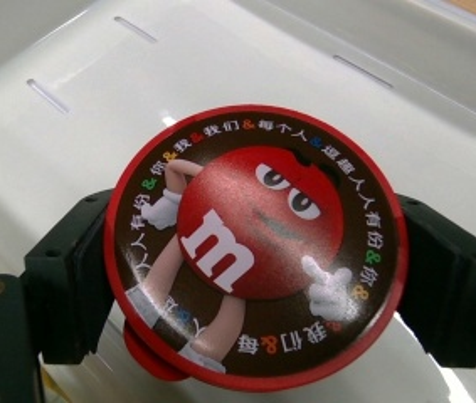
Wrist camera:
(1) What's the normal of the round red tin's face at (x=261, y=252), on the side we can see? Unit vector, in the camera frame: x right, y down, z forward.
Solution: x=0.05, y=-0.39, z=-0.92
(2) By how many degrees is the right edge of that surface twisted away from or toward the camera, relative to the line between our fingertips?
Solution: toward the camera by 1°
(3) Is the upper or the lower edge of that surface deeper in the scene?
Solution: the upper edge
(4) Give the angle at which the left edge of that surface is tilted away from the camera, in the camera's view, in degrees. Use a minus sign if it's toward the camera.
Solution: -7
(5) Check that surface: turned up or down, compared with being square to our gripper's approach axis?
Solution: up
